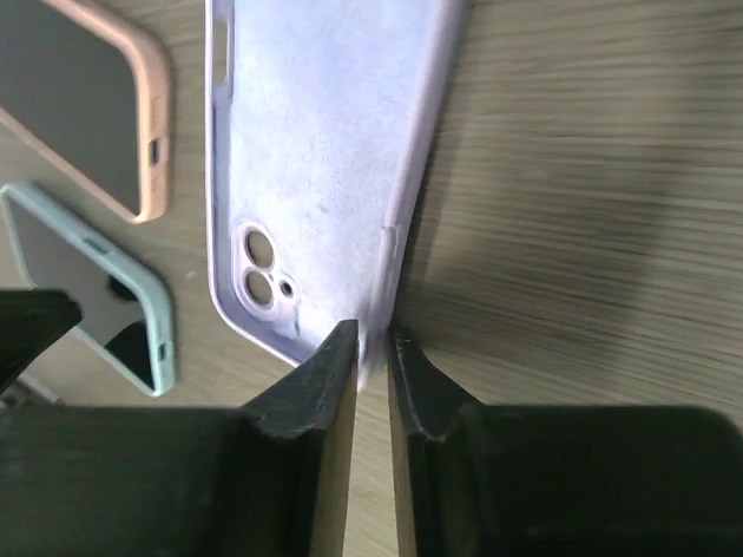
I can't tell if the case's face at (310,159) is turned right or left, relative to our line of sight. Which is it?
left

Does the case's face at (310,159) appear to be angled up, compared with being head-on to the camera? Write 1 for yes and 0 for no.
0

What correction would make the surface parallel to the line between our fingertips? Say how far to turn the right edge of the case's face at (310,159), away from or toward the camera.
turn it 34 deg away from the camera

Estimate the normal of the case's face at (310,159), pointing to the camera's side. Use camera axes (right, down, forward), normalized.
x=-0.57, y=0.30, z=-0.77

